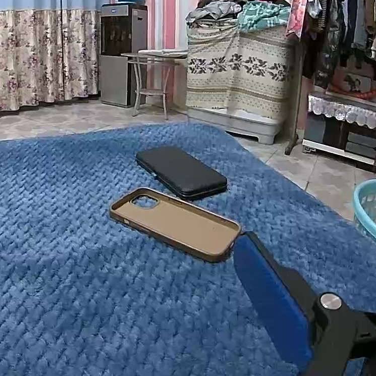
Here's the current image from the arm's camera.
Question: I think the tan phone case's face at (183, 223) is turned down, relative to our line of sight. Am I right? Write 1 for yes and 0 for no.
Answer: 0

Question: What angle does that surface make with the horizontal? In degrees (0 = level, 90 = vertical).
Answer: 2 deg

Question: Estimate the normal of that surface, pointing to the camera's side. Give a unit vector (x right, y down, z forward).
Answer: (0.12, -0.88, -0.45)

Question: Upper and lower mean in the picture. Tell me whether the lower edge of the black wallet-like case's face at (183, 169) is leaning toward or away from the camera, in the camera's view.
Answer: Toward

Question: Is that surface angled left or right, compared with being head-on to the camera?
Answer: Right

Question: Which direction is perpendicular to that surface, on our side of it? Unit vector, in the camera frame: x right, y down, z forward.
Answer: (0.09, -0.87, -0.48)

